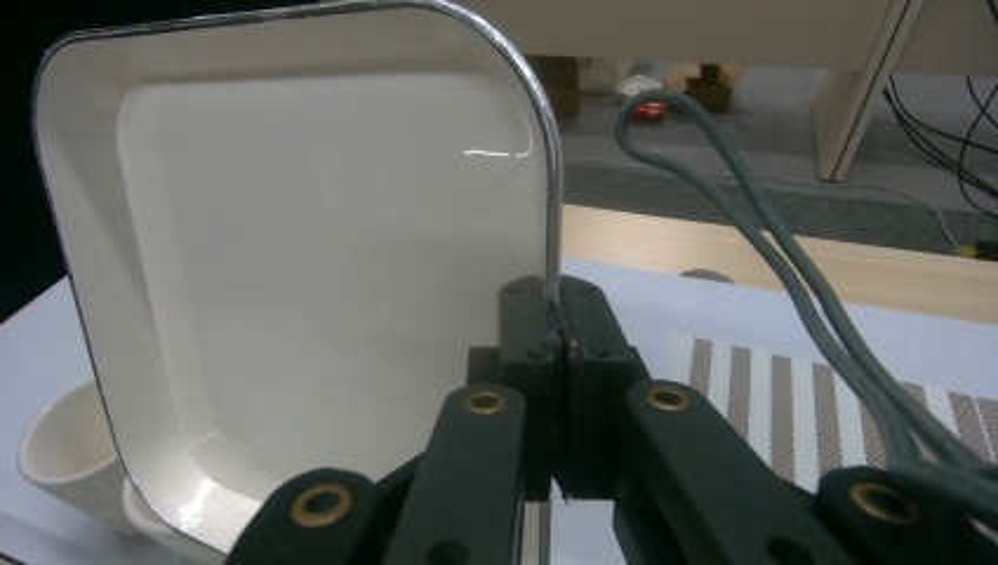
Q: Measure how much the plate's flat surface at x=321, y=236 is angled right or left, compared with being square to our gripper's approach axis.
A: 16° left
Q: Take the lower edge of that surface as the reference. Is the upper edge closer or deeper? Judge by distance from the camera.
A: Closer
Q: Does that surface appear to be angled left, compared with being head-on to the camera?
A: Yes
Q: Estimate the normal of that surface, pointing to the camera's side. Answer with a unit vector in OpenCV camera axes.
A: (-0.27, 0.20, -0.94)
